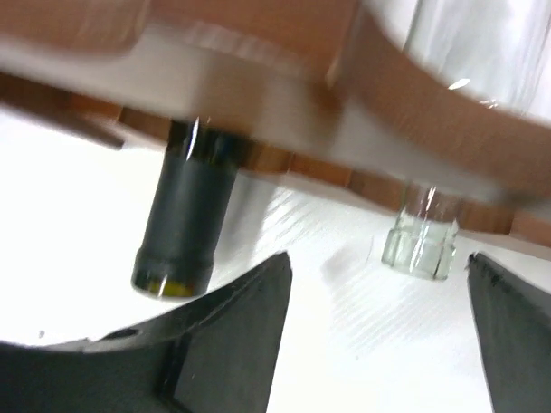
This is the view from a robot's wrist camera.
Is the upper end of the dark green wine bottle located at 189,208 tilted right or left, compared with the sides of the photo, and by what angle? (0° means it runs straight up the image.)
15 degrees right.
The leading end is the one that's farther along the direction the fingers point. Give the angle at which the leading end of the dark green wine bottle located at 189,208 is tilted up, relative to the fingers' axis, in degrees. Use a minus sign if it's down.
42
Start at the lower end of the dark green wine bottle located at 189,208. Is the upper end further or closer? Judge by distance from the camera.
Closer.
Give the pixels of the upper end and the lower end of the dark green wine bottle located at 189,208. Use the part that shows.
212,123 and 165,297
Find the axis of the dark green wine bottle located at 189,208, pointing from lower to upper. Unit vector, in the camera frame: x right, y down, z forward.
(0.27, -0.96, -0.09)
